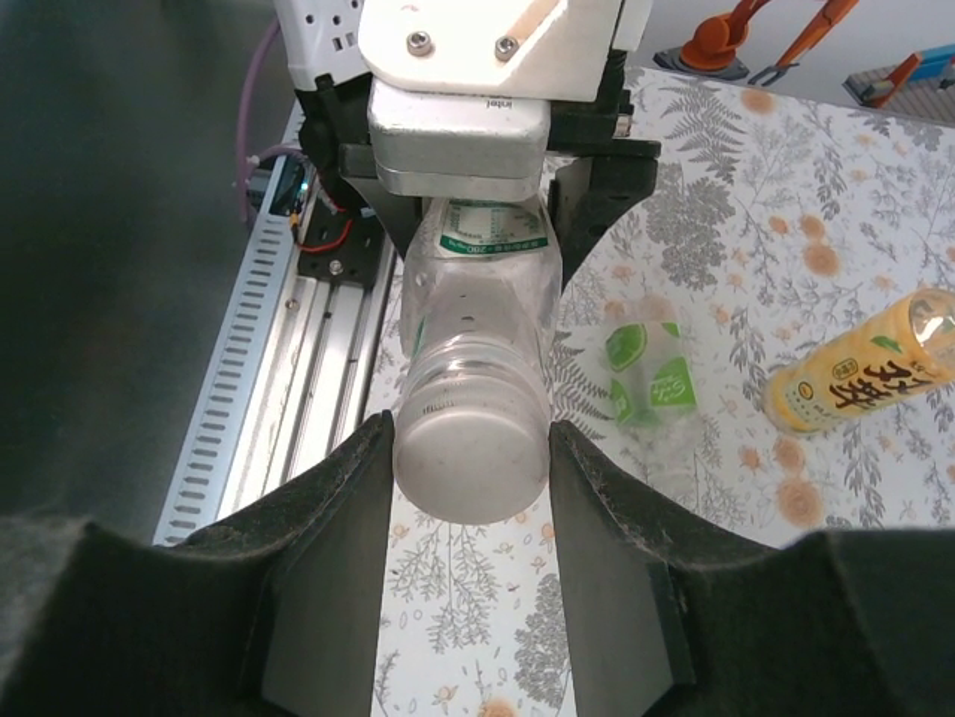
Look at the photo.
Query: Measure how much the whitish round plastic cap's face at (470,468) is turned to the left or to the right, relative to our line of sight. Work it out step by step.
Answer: Normal (right, down, forward): (0.04, 0.46, -0.89)
Result: to the right by 2 deg
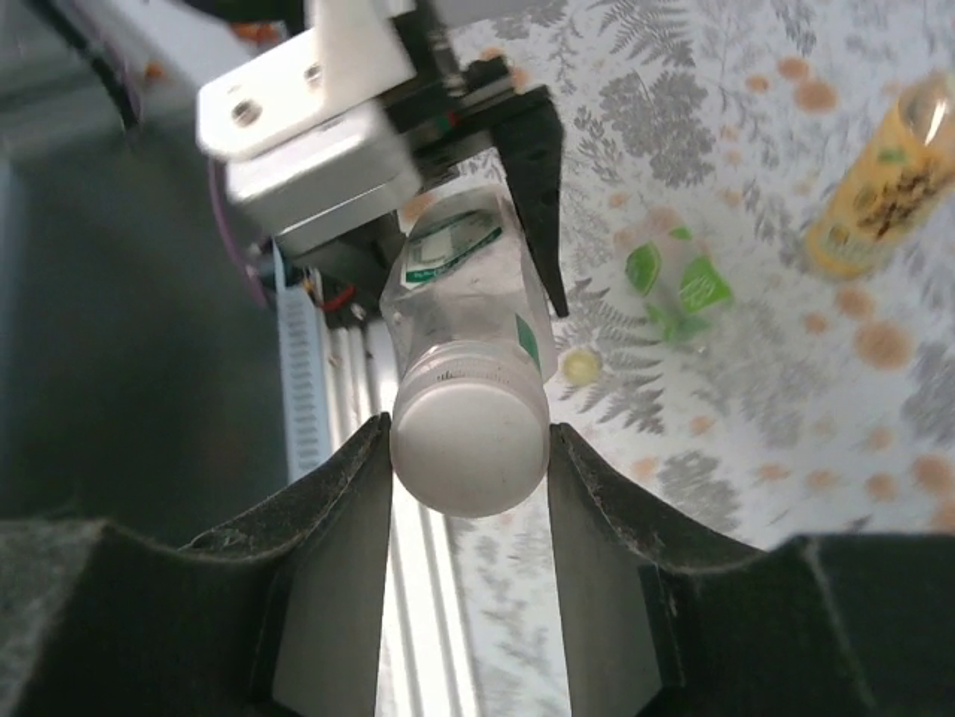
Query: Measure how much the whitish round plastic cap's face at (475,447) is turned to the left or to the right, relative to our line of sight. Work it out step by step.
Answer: Normal (right, down, forward): (-0.01, 0.33, -0.95)
Result: to the left by 1 deg
